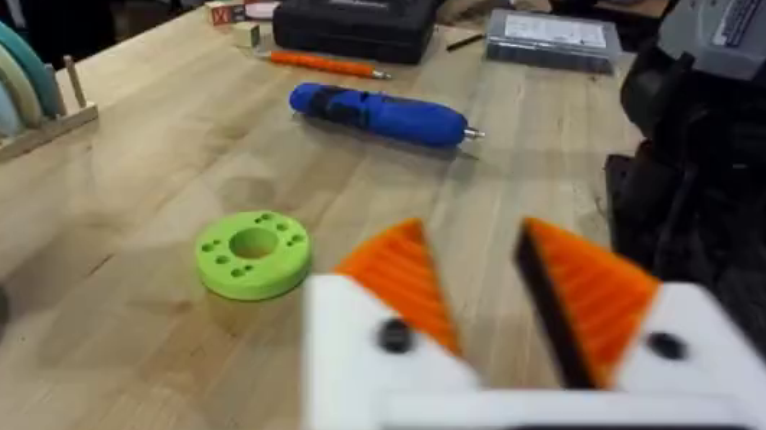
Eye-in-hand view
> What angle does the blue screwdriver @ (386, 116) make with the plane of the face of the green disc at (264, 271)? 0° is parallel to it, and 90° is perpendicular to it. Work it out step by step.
Ends: left (290, 94); right (483, 138)
Axis, right to left (right, down, forward): x=-0.92, y=-0.27, z=0.28
Other normal: x=0.07, y=-0.79, z=-0.61
Result: 1 degree
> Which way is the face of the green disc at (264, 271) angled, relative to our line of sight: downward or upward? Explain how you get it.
Normal (right, down, forward): x=0.07, y=-0.79, z=-0.61
Result: upward
